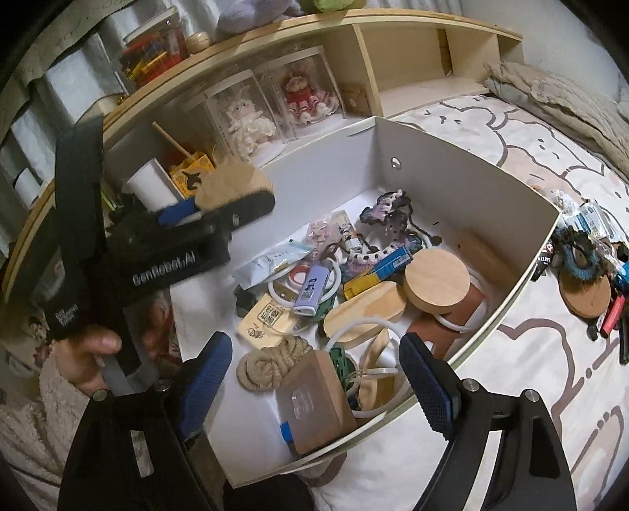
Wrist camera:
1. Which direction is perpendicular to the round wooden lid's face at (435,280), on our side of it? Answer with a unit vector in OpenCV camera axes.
x=-0.17, y=-0.60, z=-0.78
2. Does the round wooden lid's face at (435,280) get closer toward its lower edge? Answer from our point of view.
yes
